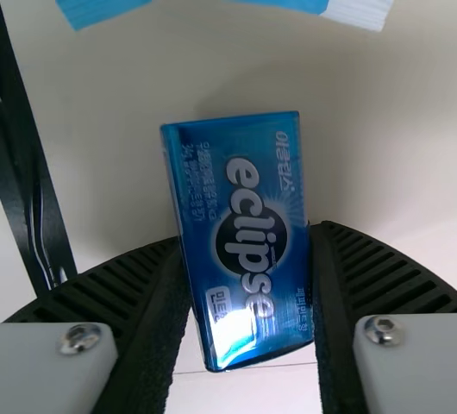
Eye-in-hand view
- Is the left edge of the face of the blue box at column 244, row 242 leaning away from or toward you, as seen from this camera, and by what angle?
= 6 degrees toward me.
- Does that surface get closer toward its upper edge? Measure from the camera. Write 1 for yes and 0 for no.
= 1
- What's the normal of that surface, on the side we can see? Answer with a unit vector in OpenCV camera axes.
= [0.06, 0.22, -0.97]
